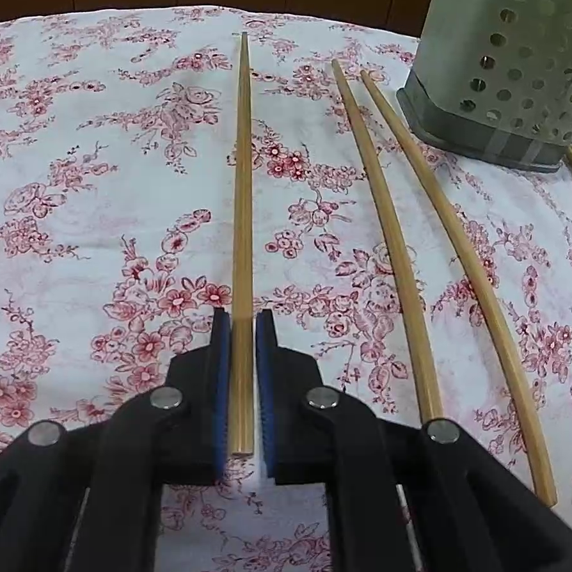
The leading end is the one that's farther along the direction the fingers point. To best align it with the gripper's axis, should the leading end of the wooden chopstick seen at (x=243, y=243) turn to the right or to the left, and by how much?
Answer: turn it to the left by 1°
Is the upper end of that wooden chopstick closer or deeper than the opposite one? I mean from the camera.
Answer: deeper
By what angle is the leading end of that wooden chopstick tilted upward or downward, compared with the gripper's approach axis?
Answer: upward by 33°
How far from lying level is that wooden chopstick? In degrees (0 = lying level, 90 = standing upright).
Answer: 3°
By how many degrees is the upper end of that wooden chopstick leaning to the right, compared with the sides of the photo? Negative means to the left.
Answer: 0
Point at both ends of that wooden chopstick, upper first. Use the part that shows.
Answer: (x=243, y=32) and (x=242, y=454)
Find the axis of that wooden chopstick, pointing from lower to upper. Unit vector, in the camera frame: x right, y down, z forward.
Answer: x=-0.06, y=-0.84, z=0.54
